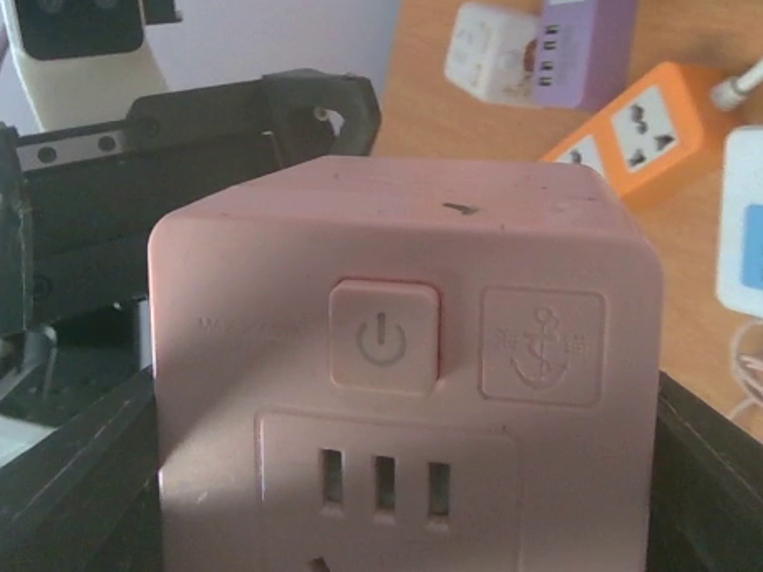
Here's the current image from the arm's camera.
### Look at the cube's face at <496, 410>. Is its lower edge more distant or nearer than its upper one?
more distant

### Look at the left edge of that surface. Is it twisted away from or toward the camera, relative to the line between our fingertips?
away

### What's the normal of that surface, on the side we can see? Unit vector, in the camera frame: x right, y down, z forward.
x=-0.19, y=0.23, z=-0.96

